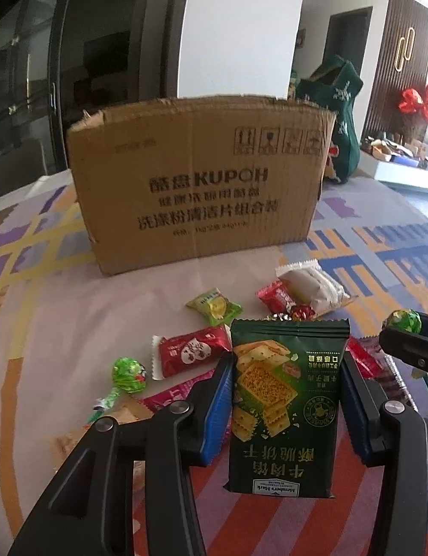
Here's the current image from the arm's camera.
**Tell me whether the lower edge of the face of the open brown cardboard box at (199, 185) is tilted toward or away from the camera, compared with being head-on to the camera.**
Away

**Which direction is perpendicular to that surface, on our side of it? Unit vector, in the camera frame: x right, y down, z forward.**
(0.20, 0.67, -0.71)

